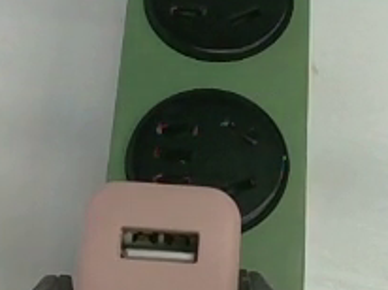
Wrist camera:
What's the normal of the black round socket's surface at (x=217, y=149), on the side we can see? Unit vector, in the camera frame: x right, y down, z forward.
(-0.04, -0.44, -0.90)
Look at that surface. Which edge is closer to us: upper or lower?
lower
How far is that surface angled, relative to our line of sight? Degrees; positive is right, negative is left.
-1
